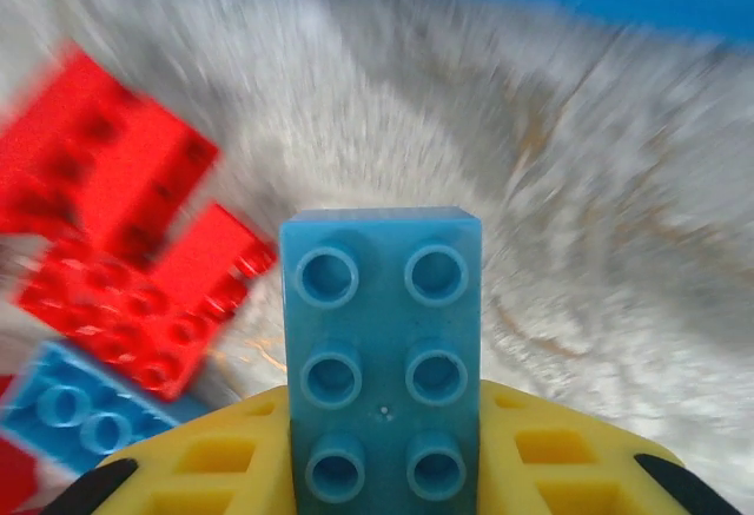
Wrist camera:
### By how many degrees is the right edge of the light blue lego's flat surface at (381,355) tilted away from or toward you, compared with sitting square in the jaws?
1° away

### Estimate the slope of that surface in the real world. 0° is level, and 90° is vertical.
8°

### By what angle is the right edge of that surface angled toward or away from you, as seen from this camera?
2° away

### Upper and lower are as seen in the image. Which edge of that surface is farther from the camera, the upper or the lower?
Lower

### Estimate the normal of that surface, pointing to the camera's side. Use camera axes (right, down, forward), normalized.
[0.02, 0.14, -0.99]

